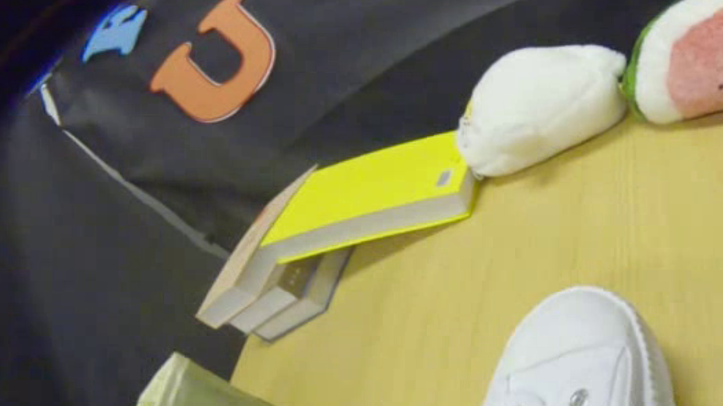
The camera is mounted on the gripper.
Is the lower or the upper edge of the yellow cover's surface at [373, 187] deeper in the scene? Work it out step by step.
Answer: Normal (right, down, forward): x=-0.48, y=-0.74, z=-0.47
Result: The upper edge.
